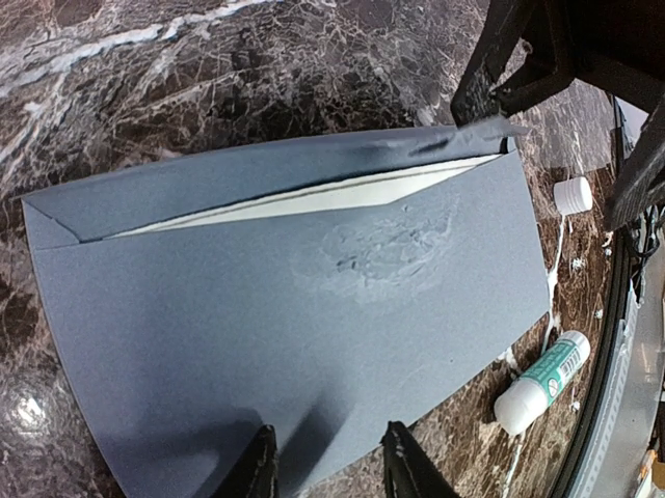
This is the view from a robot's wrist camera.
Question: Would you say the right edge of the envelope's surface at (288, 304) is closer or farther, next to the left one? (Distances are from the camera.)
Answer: farther

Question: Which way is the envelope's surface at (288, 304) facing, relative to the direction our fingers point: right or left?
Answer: right

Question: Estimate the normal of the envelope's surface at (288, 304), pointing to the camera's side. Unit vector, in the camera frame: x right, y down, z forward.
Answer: x=0.50, y=-0.10, z=-0.86

